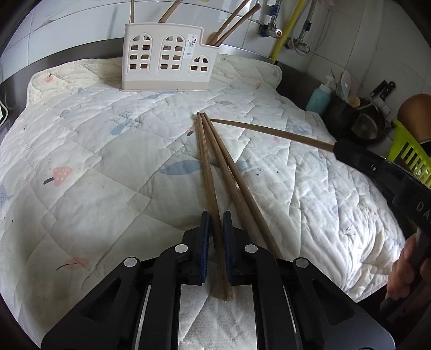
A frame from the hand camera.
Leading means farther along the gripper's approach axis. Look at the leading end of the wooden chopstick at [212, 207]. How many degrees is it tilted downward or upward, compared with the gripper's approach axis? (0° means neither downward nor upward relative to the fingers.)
upward by 33°

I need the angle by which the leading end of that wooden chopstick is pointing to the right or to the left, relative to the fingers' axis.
to the left by 10°

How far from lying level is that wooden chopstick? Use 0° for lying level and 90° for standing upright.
0°

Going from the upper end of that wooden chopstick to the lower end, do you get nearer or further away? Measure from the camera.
nearer

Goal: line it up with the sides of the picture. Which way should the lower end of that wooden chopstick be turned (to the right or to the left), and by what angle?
turn it to the left by 9°

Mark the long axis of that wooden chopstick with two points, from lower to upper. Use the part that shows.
[228, 300] and [198, 112]

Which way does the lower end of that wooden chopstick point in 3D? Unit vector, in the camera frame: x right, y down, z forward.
(0.15, 0.74, -0.65)

